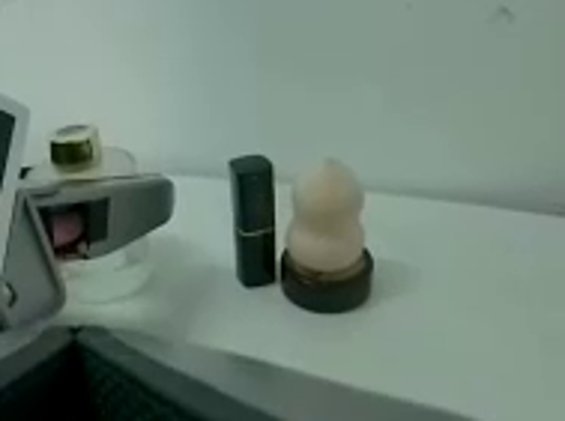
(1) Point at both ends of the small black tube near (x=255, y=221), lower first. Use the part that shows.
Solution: (x=258, y=287) and (x=250, y=155)
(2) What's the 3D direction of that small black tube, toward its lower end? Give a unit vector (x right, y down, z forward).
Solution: (0.02, 0.83, 0.56)
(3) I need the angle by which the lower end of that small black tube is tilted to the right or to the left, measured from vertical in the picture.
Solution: 4° to the right
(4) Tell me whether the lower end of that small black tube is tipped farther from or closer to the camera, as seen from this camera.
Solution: farther from the camera
